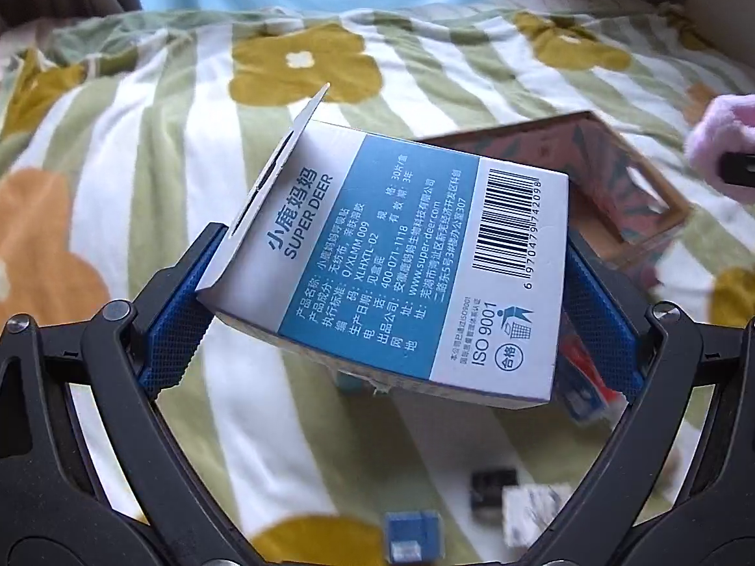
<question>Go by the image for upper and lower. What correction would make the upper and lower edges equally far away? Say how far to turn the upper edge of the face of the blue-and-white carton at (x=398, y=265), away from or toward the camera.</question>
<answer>turn it 22° toward the camera</answer>
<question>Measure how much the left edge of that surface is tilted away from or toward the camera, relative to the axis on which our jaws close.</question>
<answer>1° toward</answer>
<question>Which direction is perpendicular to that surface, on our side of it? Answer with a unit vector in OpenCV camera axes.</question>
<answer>(-0.01, -0.33, -0.94)</answer>
